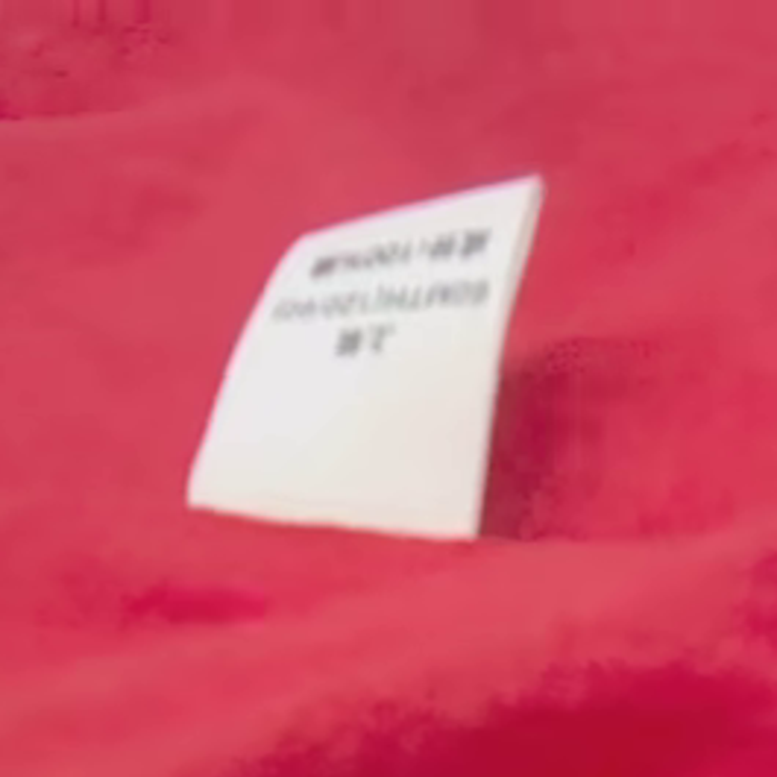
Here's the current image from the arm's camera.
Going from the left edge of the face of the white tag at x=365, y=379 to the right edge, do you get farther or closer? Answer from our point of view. closer
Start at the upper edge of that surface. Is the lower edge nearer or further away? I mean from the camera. nearer
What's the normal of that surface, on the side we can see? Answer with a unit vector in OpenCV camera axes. x=-0.50, y=-0.50, z=-0.71
